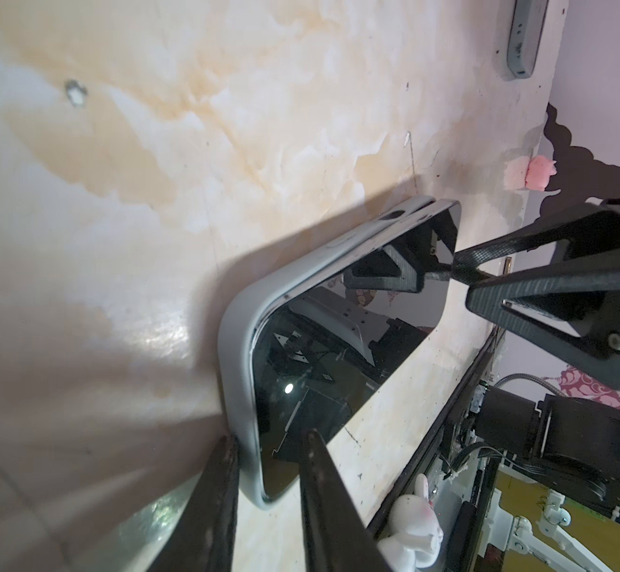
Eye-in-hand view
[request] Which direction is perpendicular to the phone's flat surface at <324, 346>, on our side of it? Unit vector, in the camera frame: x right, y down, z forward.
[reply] x=0.78, y=0.24, z=-0.57
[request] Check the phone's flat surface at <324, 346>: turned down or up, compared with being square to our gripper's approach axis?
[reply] up
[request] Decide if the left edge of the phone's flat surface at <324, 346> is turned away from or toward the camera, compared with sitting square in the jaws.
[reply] toward
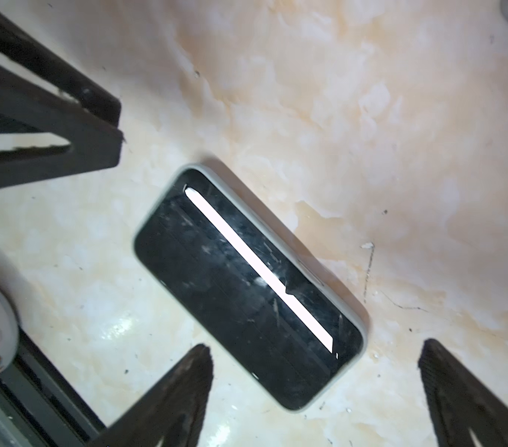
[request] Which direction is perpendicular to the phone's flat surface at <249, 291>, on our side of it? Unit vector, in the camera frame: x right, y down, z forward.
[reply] x=-0.37, y=0.16, z=-0.92
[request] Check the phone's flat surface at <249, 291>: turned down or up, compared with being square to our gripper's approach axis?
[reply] up
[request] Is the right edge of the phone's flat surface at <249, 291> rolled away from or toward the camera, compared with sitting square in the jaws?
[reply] toward
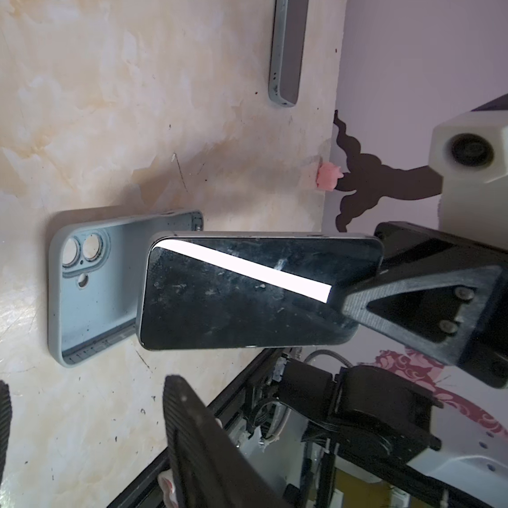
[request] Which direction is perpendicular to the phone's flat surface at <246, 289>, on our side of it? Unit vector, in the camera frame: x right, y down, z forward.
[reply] x=0.57, y=0.35, z=-0.74
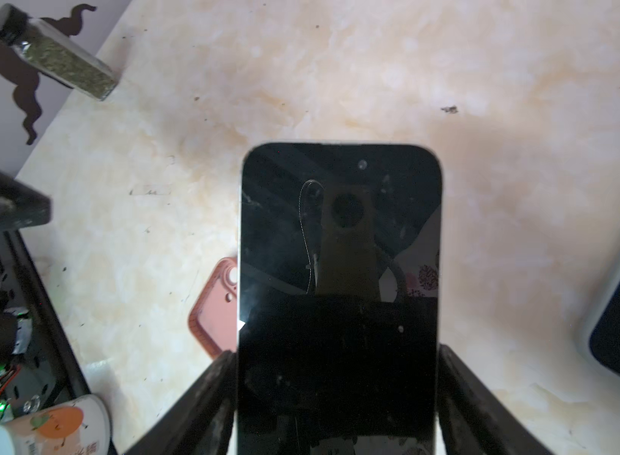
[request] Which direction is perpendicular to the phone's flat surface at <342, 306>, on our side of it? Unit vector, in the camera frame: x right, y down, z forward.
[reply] x=-0.12, y=0.02, z=-0.99
